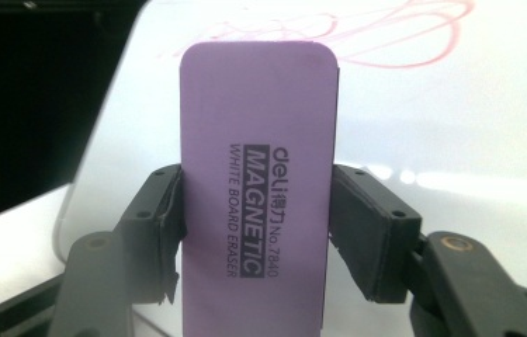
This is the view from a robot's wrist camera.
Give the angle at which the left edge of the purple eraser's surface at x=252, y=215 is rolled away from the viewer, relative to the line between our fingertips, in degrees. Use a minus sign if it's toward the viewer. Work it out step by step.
Normal (right, down, forward): x=0.06, y=0.03, z=-1.00
Line between the fingertips: x=0.99, y=0.01, z=0.12
Result: 4
